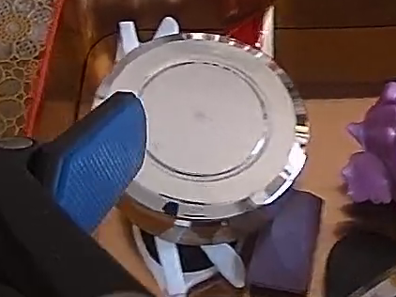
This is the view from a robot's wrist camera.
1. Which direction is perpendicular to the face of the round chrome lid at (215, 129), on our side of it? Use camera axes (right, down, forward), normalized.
[0.04, -0.44, -0.90]
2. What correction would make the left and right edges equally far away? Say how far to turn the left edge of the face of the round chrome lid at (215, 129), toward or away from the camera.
Turn it 4° away from the camera.
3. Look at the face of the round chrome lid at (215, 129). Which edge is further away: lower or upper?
Upper.
